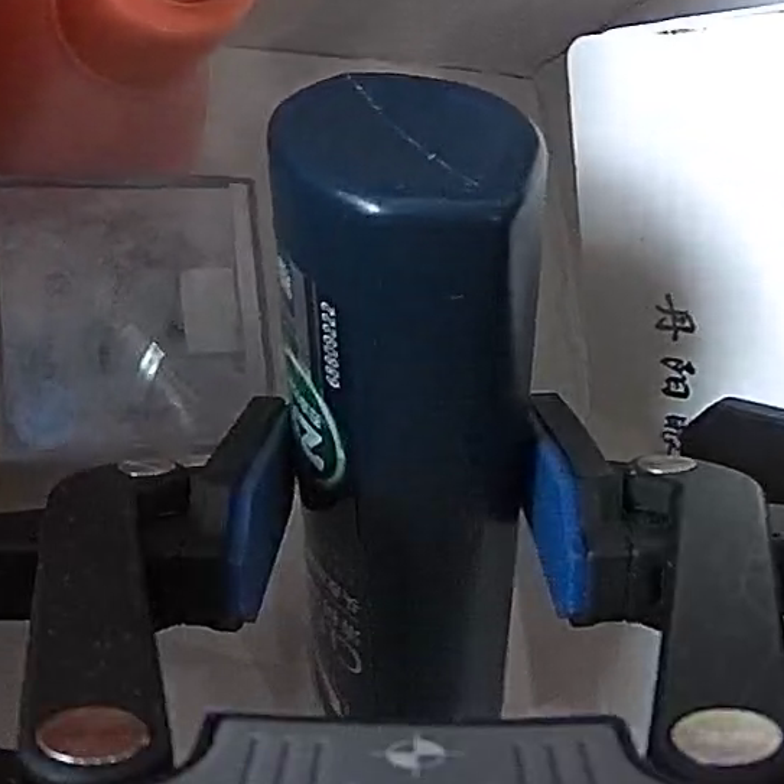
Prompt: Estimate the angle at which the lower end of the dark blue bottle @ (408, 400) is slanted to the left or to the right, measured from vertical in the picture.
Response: 1° right

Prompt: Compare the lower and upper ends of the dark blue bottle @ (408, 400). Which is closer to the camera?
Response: upper

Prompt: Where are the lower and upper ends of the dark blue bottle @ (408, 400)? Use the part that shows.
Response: (417, 724) and (400, 74)

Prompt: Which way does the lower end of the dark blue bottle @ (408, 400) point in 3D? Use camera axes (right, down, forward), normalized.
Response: (0.03, 0.80, 0.60)

